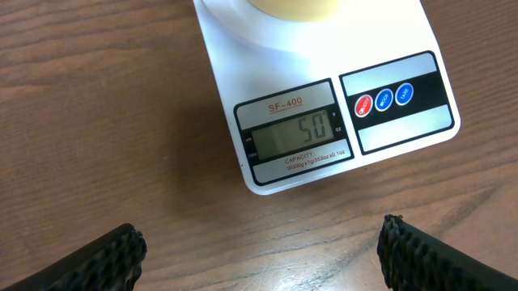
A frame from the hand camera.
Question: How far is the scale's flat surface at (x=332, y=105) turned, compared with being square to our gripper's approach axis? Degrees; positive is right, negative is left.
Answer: 2

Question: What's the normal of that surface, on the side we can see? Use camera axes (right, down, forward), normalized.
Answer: x=0.02, y=-0.04, z=-1.00

